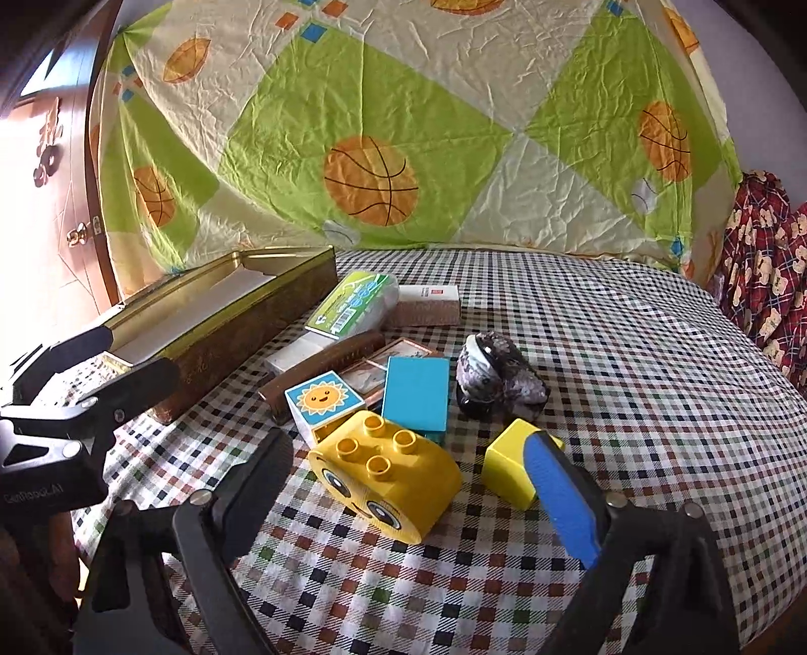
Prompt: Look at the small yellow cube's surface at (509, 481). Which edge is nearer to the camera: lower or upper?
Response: the upper edge

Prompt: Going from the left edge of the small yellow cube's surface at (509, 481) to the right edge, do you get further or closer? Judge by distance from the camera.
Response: closer

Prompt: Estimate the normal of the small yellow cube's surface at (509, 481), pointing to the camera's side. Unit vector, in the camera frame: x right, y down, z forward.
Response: x=-0.74, y=0.33, z=-0.58

